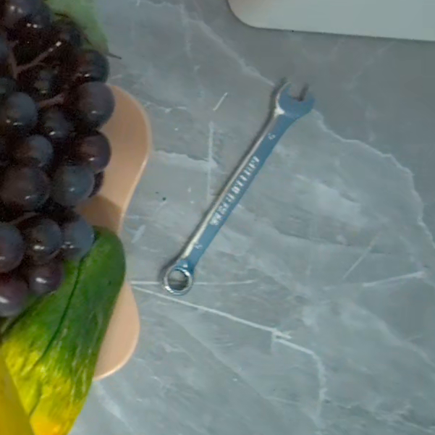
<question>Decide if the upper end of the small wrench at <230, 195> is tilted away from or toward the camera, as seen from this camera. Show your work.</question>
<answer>Ends: upper <303, 85>; lower <166, 290>
Axis, lower to upper (right, down, forward): [0.49, -0.83, 0.26]
Result: away from the camera</answer>
